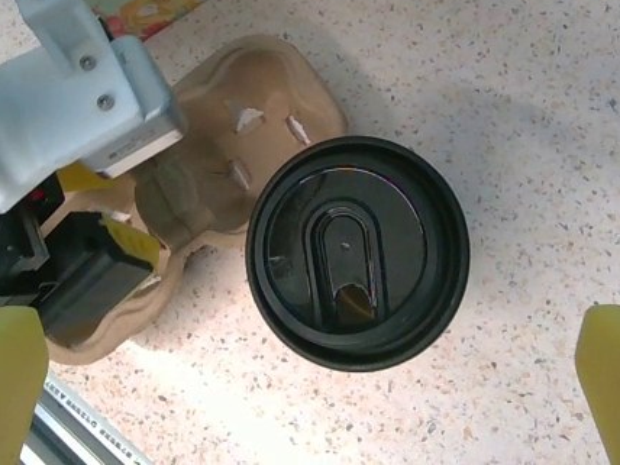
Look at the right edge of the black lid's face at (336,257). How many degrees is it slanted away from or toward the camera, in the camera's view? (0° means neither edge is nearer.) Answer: 12 degrees toward.
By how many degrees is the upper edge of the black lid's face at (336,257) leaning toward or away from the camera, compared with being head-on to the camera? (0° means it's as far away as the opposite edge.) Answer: 3 degrees away.
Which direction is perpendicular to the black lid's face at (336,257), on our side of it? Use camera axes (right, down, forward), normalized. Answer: (-0.25, -0.09, -0.96)
